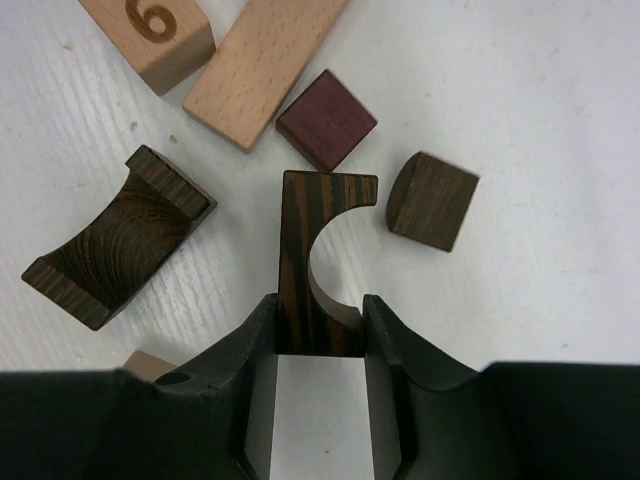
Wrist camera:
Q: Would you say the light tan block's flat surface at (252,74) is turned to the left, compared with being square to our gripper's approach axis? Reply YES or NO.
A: NO
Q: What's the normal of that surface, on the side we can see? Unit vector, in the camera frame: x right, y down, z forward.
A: [0.17, 0.09, -0.98]
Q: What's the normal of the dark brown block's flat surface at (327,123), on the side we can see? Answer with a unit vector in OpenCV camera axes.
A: [0.15, 0.11, -0.98]
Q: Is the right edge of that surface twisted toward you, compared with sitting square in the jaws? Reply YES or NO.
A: NO
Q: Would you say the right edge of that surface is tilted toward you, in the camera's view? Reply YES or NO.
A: NO
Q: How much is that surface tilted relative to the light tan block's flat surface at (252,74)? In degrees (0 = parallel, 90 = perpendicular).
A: 1 deg
